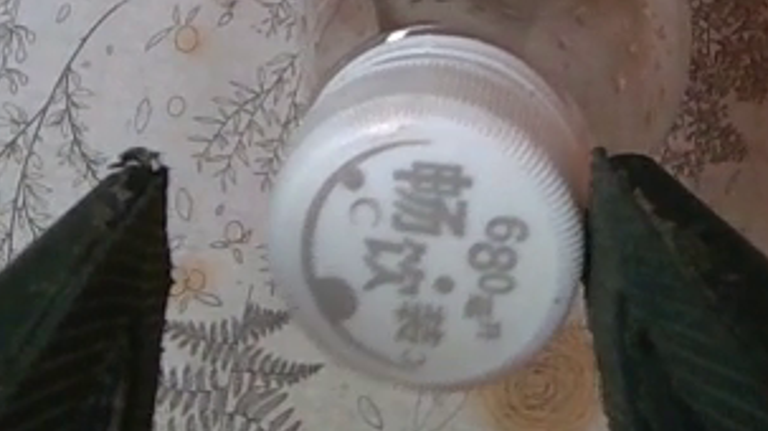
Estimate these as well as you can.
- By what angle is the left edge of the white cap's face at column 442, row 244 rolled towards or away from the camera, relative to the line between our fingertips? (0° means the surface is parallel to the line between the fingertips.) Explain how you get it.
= Normal (right, down, forward): [-0.17, 0.55, -0.82]
Line between the fingertips: [1.00, -0.02, 0.01]
Result: Away from the camera by 11 degrees.
